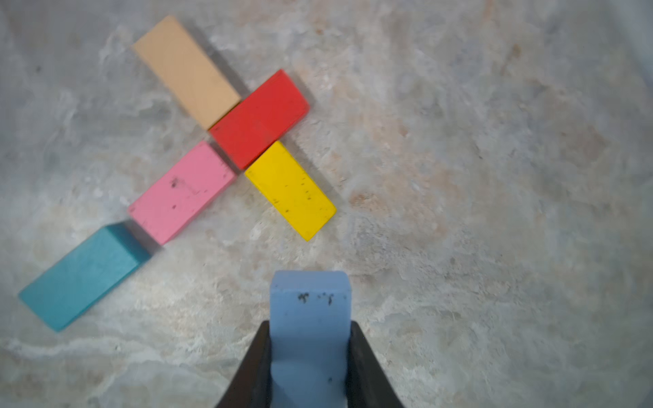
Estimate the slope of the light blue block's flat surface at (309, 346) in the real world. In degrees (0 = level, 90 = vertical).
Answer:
7 deg
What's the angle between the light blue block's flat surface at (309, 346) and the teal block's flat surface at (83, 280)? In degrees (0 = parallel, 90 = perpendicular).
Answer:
5 deg
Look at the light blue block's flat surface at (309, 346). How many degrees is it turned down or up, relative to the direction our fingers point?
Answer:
23 deg up
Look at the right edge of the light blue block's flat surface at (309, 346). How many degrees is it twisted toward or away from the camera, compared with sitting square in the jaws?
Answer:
4 deg away
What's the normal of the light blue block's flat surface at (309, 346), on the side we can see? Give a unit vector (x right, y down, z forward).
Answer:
[0.13, 0.06, -0.99]
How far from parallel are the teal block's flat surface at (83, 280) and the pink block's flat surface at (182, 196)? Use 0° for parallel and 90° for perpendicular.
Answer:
1 deg
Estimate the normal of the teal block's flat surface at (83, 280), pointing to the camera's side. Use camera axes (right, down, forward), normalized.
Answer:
[0.22, 0.05, -0.97]
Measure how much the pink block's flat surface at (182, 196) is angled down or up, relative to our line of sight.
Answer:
1 deg down
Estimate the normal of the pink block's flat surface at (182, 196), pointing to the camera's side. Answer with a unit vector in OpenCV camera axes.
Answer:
[0.23, 0.05, -0.97]
